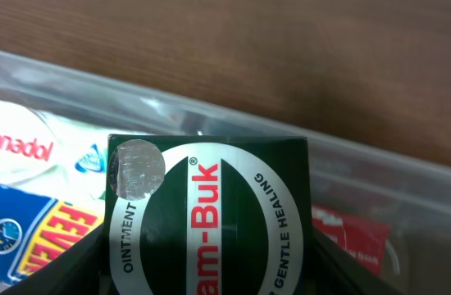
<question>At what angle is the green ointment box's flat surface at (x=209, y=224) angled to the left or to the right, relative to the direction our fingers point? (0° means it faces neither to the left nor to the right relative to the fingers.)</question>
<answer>4° to the right.</answer>
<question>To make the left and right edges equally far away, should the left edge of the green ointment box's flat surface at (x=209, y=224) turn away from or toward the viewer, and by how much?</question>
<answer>Turn it 3° away from the viewer.</answer>
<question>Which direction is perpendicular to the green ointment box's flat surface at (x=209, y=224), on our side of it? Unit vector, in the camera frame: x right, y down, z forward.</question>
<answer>x=0.11, y=-0.15, z=-0.98</answer>
